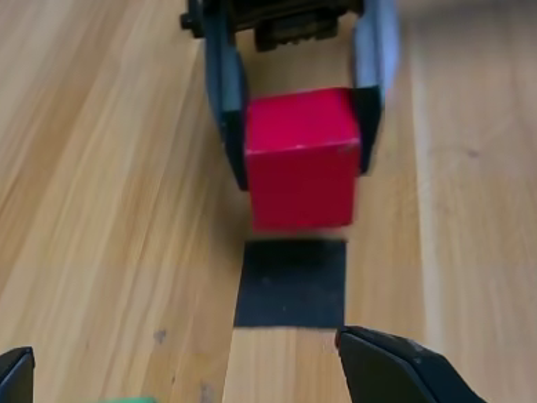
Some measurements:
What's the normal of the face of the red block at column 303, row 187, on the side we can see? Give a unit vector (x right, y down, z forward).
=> (-0.04, 0.65, -0.76)
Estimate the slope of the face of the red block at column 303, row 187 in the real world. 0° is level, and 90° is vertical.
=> 86°
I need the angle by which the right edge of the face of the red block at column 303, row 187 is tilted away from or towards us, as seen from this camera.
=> 0°
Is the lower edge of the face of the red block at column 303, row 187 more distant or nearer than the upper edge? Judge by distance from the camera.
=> more distant
